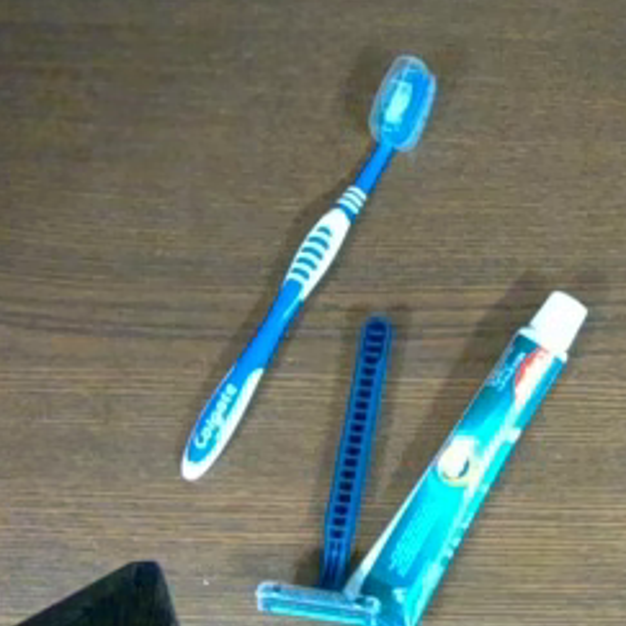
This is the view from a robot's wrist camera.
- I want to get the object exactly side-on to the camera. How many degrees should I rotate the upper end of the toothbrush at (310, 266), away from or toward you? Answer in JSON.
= {"turn": "toward", "degrees": 7}
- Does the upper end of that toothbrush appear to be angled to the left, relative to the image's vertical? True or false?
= false
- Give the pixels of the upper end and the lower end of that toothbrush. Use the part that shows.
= (432, 68) and (181, 477)
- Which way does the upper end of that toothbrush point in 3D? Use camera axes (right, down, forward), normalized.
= (0.50, -0.86, 0.07)
